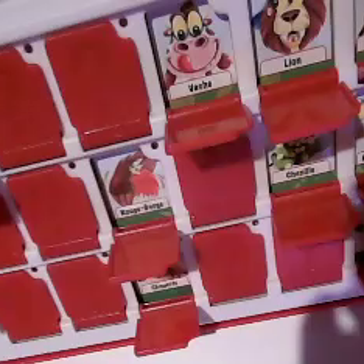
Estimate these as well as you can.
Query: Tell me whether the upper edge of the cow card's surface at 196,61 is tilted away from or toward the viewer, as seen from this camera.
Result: toward the viewer
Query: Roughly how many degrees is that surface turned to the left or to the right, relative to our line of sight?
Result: 2° to the right
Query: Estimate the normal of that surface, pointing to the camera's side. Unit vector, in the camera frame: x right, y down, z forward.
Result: [0.01, 0.44, -0.90]
